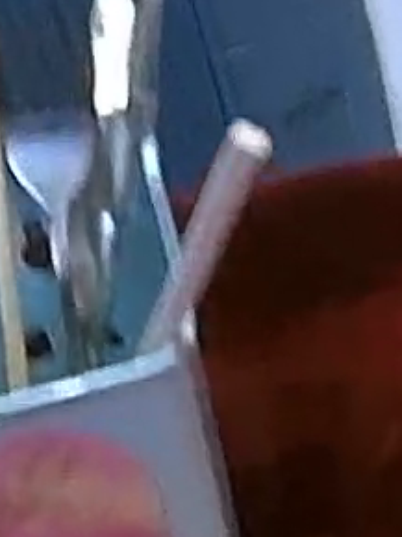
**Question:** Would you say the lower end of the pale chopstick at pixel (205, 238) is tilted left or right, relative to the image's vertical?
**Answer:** Left

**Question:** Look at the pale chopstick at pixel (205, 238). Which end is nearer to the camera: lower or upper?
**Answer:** The upper end

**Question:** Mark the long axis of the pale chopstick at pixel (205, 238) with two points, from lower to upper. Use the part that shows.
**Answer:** (155, 353) and (254, 122)

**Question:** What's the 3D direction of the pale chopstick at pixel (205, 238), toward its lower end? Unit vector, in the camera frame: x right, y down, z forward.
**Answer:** (-0.29, 0.67, 0.68)

